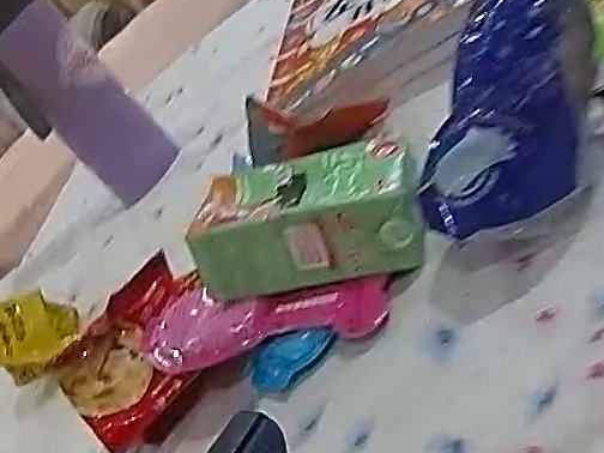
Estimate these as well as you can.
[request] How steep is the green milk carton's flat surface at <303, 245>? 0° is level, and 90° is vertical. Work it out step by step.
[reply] Normal (right, down, forward): (-0.16, 0.51, -0.84)
Up: (-0.64, -0.63, -0.44)
Result: 82 deg
